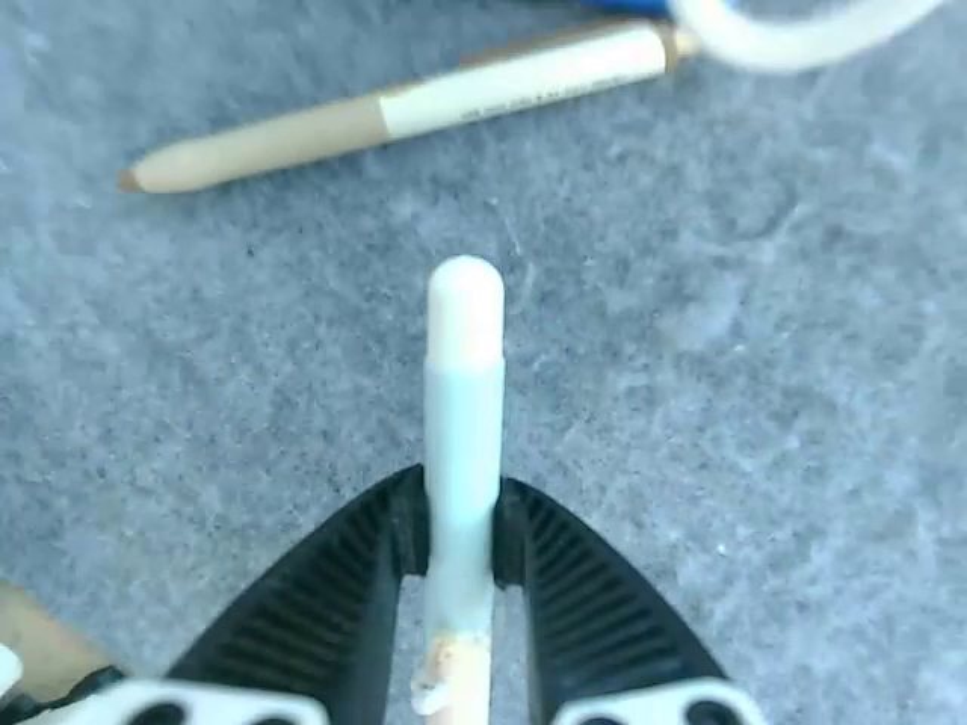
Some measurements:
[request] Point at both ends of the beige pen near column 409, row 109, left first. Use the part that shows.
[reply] column 119, row 188 and column 692, row 30
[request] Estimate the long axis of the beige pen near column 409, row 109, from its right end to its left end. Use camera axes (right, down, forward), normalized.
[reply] (-0.96, 0.22, 0.14)
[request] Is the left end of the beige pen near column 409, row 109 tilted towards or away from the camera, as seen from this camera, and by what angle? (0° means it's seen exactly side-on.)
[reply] Away from the camera by 10°
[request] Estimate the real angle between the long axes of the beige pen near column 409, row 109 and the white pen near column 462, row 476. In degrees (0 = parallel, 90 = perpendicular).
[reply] 74°
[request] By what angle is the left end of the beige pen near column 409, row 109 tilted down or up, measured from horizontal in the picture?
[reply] Down by 15°
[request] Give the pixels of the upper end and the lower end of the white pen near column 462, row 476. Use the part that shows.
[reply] column 467, row 257 and column 456, row 724
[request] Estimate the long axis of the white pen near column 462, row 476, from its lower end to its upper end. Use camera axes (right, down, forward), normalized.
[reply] (0.03, -0.96, -0.27)
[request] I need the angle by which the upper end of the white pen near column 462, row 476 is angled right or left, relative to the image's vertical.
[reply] Right by 1°
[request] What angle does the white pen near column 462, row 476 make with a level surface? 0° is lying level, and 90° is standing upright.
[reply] 8°
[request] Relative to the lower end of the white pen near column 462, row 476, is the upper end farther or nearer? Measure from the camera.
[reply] Nearer
